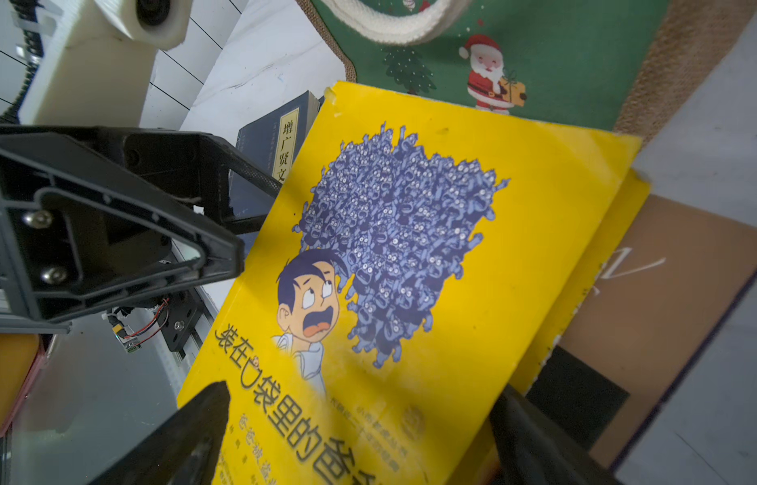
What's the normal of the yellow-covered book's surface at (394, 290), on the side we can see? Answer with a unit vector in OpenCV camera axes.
x=-0.45, y=-0.26, z=-0.85
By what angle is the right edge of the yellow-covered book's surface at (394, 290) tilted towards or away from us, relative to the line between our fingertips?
Towards us by 31 degrees
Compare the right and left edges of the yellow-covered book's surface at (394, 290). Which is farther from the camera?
The left edge
